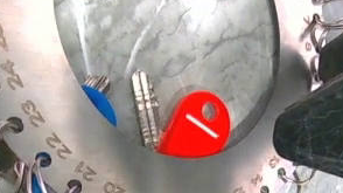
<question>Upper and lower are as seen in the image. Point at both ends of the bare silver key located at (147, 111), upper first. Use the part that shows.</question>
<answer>(139, 70) and (154, 150)</answer>
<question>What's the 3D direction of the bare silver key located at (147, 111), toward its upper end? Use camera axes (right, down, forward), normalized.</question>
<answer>x=-0.17, y=-0.98, z=0.07</answer>
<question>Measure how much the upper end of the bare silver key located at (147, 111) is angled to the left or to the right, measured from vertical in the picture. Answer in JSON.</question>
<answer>{"direction": "left", "degrees": 11}</answer>
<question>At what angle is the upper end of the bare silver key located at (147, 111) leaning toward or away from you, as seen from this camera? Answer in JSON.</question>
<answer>{"direction": "away", "degrees": 3}</answer>
